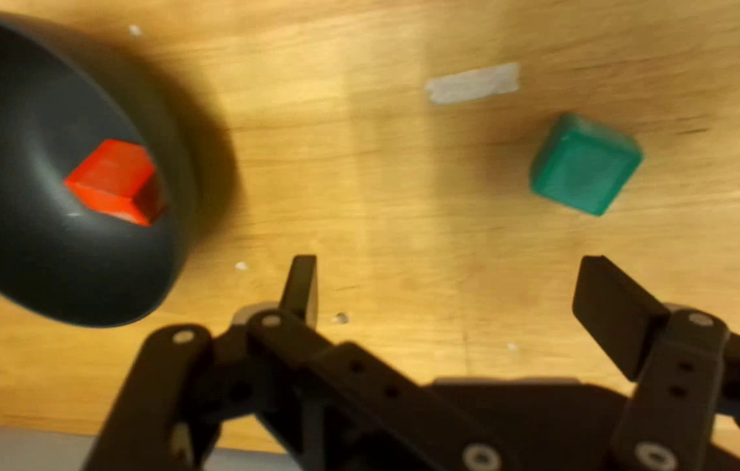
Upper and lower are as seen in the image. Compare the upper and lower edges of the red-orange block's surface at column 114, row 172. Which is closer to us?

Lower.

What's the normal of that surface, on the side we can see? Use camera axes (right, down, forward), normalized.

[0.06, -0.62, -0.79]

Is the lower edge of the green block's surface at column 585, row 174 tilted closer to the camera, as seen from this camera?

No.

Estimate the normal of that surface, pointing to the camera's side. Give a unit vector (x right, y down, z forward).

[-0.22, 0.49, -0.84]

